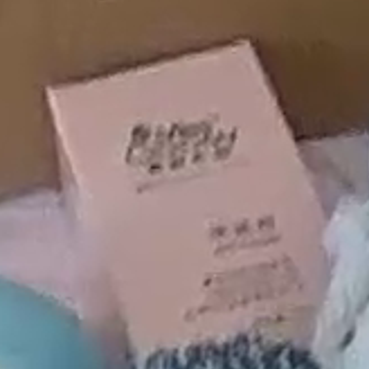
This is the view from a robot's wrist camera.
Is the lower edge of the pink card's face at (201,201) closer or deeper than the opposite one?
closer
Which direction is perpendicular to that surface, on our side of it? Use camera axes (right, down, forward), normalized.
(-0.09, -0.73, -0.67)
